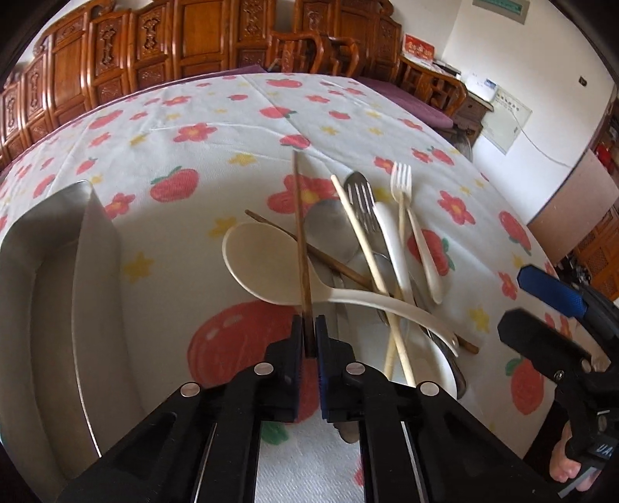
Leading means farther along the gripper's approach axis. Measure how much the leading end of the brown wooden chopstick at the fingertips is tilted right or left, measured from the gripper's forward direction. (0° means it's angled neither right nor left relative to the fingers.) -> left by 5 degrees
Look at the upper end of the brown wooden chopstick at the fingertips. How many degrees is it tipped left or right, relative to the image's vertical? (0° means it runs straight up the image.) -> left by 5 degrees
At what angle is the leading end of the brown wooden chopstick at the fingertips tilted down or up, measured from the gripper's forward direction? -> up by 35 degrees
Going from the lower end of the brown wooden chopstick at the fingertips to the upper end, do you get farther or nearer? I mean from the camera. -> farther
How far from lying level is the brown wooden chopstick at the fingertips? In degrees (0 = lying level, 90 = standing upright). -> 8 degrees
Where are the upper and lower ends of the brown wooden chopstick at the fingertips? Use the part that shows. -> (293, 150) and (311, 357)
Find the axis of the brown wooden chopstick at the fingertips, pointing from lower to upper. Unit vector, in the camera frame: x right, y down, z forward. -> (-0.08, -0.73, 0.68)
